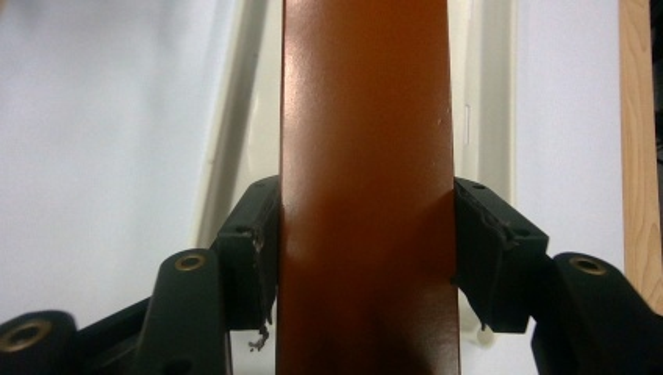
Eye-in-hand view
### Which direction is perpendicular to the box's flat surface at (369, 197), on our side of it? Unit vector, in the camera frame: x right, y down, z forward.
(0.00, -0.12, -0.99)

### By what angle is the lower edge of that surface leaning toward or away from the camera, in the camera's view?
5 degrees toward the camera

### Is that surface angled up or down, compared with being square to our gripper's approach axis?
up

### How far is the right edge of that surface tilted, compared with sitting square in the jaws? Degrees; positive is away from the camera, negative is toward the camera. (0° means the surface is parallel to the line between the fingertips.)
0

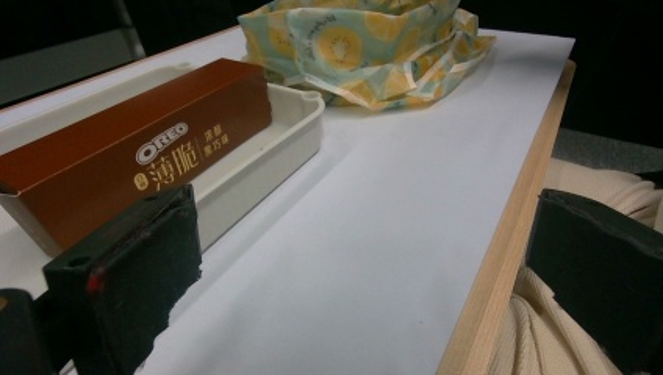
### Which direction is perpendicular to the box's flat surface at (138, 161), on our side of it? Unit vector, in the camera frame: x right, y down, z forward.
(0.85, 0.31, -0.43)

